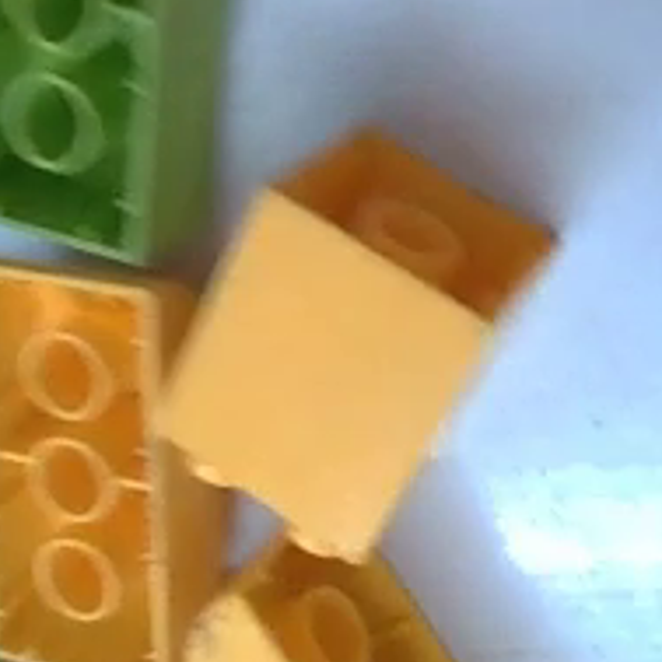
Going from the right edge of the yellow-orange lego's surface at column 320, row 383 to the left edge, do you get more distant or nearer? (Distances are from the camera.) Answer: more distant
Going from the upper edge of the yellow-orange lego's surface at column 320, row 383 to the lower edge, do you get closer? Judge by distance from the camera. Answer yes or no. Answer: no
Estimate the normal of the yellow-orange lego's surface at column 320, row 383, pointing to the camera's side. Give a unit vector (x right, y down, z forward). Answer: (-0.35, 0.35, -0.87)
